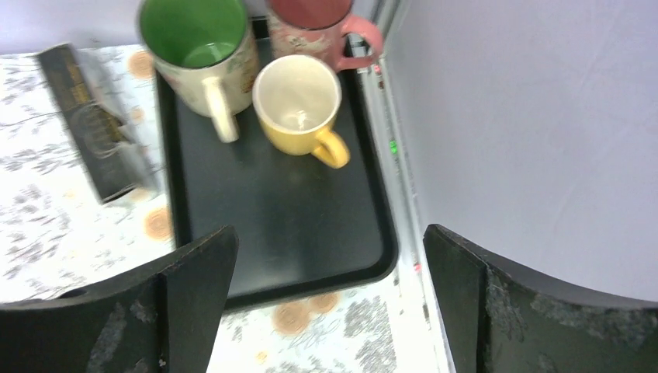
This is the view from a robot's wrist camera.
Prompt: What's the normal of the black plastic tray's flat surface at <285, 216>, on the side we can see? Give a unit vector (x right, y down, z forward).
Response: [0.08, -0.21, -0.98]

